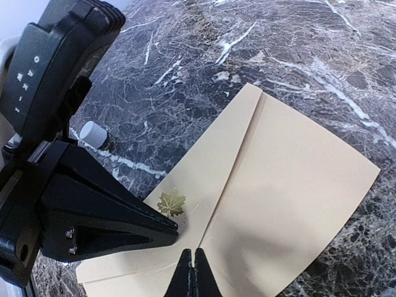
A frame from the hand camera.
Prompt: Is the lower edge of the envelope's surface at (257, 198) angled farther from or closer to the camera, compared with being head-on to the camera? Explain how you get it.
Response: Normal (right, down, forward): (-0.45, -0.42, -0.79)
Result: closer to the camera

